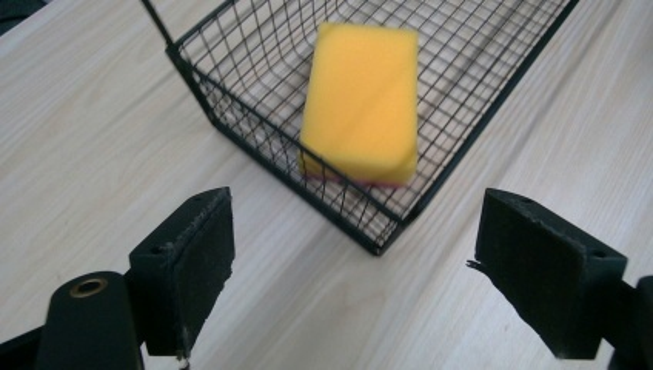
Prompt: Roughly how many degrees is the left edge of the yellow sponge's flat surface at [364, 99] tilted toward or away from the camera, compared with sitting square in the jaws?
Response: away by 1°

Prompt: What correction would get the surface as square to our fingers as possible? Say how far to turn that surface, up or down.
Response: turn it down by 38°

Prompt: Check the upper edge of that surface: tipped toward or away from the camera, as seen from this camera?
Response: away

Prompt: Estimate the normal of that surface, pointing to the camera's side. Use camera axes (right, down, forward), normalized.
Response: x=-0.01, y=-0.36, z=-0.93

